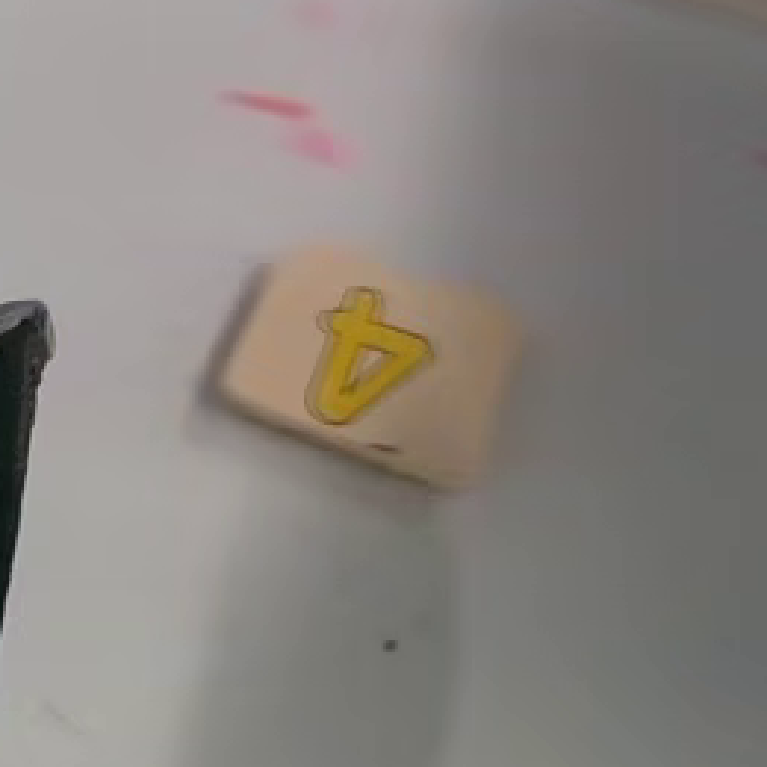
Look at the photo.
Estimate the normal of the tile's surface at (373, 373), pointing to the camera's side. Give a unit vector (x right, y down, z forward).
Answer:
x=0.10, y=-0.48, z=-0.87
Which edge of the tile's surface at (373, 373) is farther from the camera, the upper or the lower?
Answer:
Upper.
